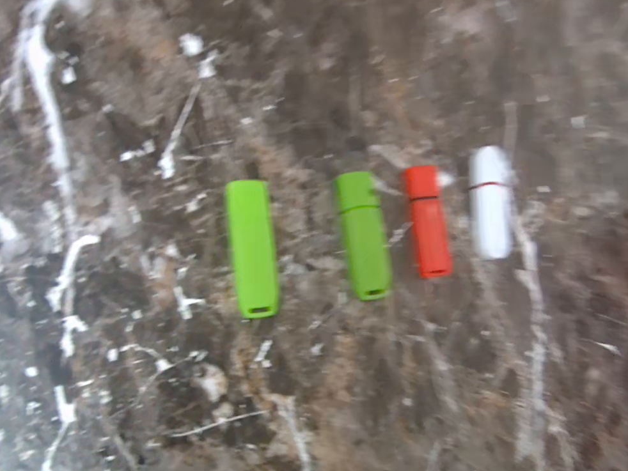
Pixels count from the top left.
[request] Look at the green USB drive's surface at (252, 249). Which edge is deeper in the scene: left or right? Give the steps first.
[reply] Normal (right, down, forward): [0.42, -0.22, -0.88]
Result: Right.
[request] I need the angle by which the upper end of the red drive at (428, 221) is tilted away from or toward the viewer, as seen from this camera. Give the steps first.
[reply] Ends: upper (420, 165); lower (436, 277)
Axis, lower to upper (right, down, forward): [-0.14, -0.97, 0.17]
Result: Away by 9 deg.
